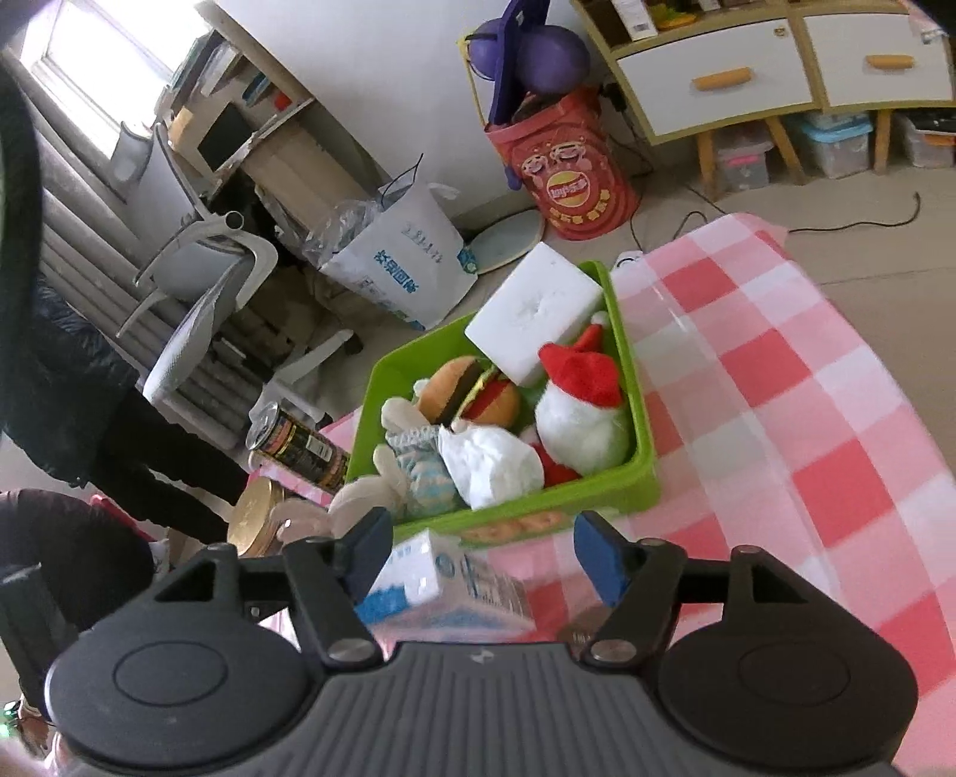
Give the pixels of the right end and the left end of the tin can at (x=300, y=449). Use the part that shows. (x=346, y=478) and (x=254, y=419)
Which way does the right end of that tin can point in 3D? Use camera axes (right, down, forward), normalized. x=0.59, y=0.56, z=0.58
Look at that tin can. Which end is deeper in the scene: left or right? right
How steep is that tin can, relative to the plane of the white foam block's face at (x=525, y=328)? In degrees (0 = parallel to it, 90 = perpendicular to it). 60 degrees
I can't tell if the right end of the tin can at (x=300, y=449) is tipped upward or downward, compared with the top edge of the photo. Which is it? down
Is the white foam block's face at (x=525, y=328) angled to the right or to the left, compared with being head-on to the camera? left
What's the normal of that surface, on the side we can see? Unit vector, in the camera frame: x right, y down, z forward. x=-0.46, y=-0.15, z=-0.88
